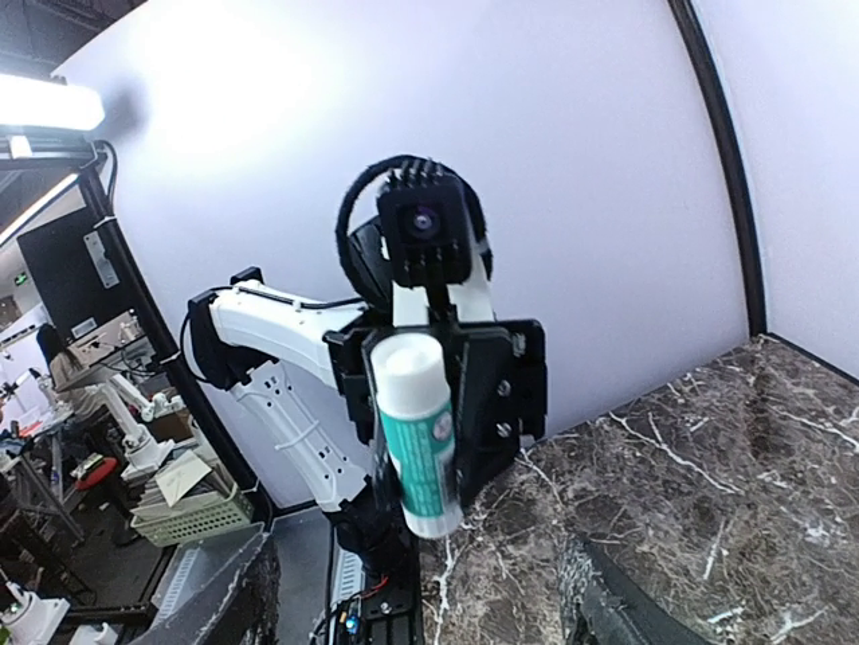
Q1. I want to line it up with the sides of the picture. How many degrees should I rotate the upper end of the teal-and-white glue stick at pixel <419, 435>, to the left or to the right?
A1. Turn it to the right by 12 degrees

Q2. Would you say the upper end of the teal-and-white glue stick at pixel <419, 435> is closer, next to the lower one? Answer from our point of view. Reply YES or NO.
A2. YES

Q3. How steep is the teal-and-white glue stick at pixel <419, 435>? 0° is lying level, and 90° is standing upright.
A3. 78 degrees

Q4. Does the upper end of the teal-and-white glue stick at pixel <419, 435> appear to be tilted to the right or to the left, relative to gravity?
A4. To the right

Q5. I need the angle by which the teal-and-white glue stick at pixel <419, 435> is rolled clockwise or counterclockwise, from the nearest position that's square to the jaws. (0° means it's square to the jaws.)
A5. Counterclockwise by 9 degrees

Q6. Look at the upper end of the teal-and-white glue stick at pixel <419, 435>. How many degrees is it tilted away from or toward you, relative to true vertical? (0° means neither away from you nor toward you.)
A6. Toward me by 4 degrees

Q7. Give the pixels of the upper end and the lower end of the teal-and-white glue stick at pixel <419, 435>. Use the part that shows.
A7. <398, 334> and <441, 537>

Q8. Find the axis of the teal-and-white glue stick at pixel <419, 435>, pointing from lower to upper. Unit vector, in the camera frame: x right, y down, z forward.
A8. (-0.16, -0.92, -0.36)

